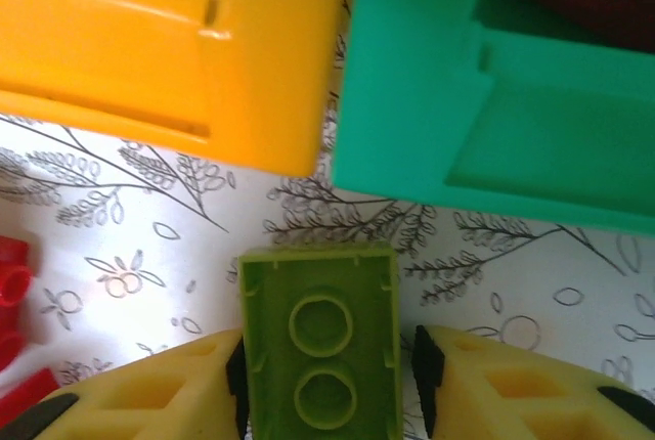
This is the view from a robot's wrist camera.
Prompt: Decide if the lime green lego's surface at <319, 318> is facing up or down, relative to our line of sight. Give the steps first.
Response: Normal (right, down, forward): [-0.05, 0.13, -0.99]
Result: Down.

